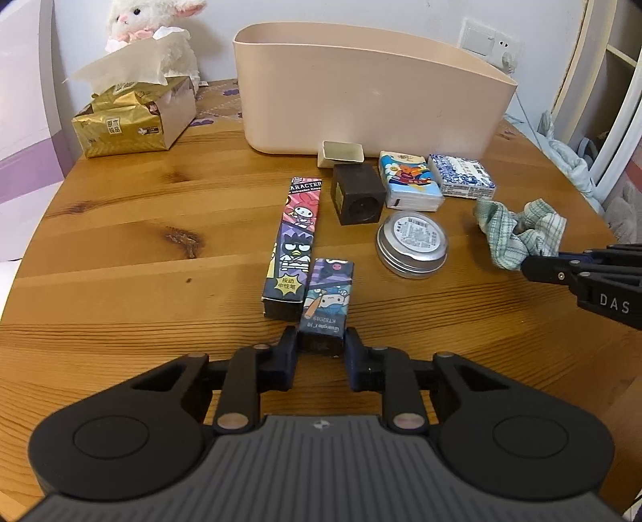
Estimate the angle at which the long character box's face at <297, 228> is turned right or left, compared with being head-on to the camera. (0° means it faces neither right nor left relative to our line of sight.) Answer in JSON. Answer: {"direction": "right", "degrees": 1}
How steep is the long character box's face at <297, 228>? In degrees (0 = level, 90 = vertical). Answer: 1°
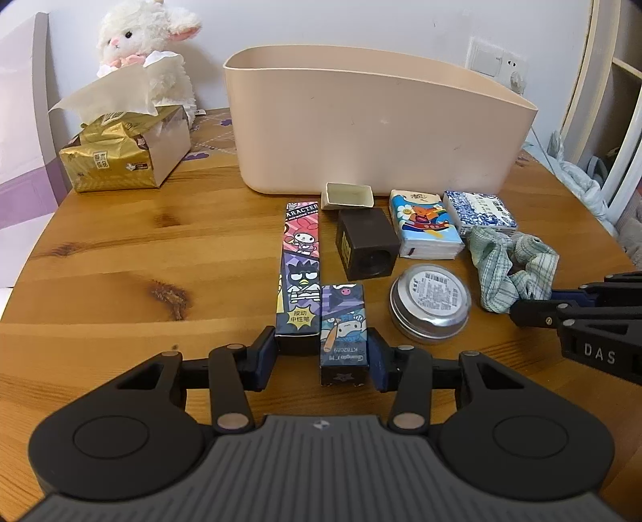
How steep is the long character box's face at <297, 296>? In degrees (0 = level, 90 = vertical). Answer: 3°
